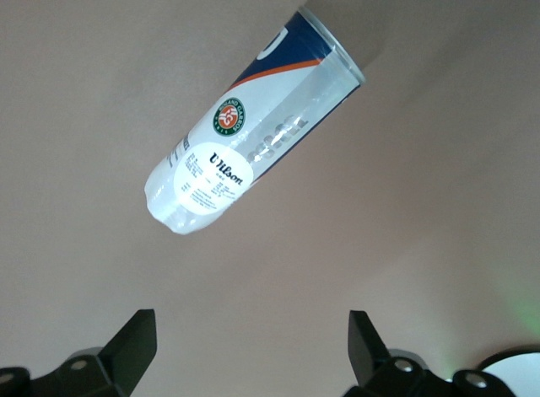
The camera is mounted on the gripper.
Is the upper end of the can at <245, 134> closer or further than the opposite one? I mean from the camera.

Closer.

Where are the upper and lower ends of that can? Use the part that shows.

<336, 39> and <161, 223>

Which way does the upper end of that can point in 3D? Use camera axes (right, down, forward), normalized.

(0.69, -0.63, -0.36)

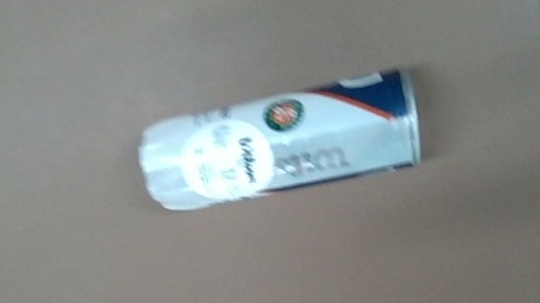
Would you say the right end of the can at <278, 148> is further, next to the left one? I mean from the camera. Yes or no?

No.

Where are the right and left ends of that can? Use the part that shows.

<418, 116> and <143, 179>

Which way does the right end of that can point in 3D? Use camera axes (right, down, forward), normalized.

(0.97, -0.22, -0.15)

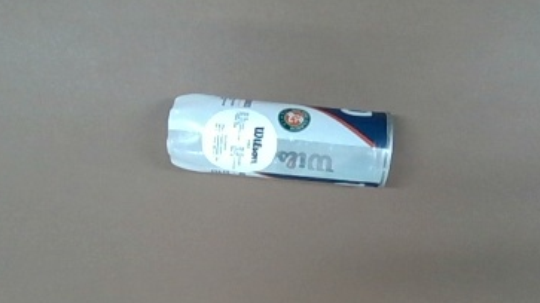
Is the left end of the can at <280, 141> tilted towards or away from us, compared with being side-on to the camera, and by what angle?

Away by 2 deg.

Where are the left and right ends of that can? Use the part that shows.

<167, 129> and <391, 153>

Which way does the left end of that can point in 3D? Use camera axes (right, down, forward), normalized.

(-0.99, -0.10, 0.05)

